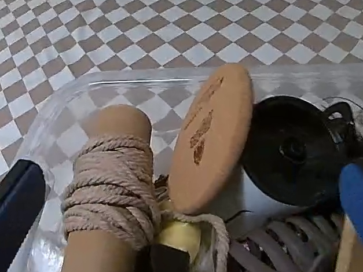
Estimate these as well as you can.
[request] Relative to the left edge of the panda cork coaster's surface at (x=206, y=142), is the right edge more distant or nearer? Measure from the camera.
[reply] nearer
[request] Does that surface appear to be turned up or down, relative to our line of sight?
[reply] up
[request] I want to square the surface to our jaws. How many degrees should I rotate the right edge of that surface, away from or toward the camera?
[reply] turn it away from the camera by 63°
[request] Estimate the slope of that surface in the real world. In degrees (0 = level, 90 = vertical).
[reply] 58°
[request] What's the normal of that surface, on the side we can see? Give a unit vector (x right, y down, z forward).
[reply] x=-0.89, y=-0.34, z=-0.32
